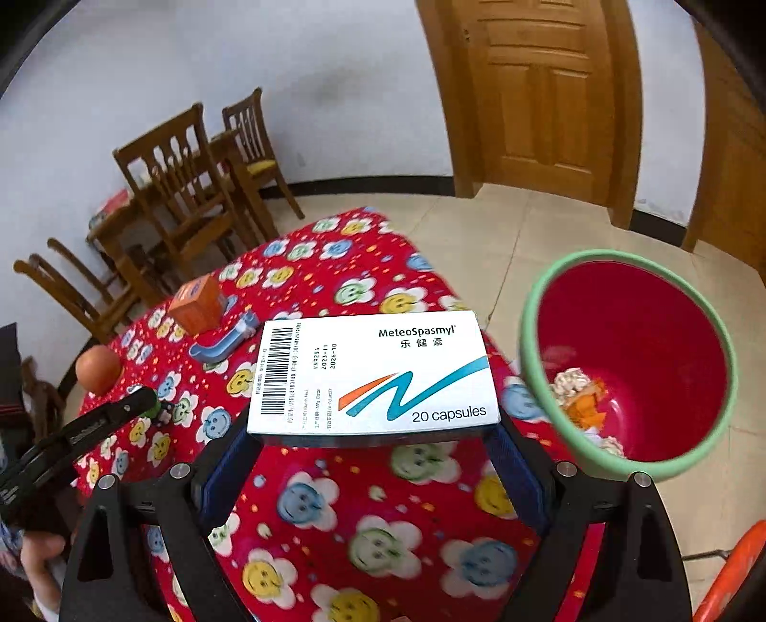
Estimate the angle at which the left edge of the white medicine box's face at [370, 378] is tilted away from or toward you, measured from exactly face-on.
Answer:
3° away from me.
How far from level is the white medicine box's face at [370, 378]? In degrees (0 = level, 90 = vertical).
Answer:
15°.
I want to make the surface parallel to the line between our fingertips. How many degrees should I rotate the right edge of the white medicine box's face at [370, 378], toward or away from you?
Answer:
Turn it 2° away from me.
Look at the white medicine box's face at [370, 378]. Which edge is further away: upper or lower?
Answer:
The upper edge.
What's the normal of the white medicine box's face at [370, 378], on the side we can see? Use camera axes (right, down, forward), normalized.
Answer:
(-0.01, -0.62, -0.78)
